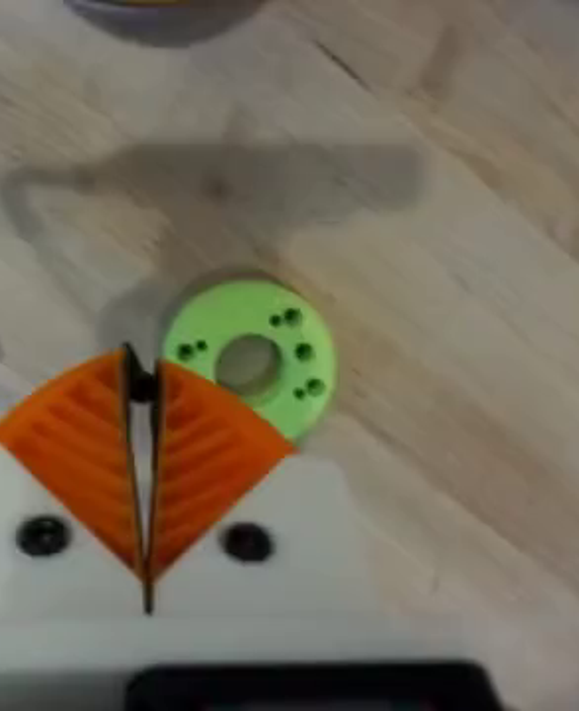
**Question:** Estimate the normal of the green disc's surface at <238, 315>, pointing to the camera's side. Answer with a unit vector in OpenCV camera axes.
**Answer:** [0.20, 0.24, -0.95]

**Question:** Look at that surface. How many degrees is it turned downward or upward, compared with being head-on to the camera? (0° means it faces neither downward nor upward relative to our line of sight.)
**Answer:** Downward by 11°

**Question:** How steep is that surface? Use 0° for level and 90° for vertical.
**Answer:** 1°

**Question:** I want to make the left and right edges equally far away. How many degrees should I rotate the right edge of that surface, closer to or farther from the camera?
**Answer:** Turn it closer to the camera by 8°

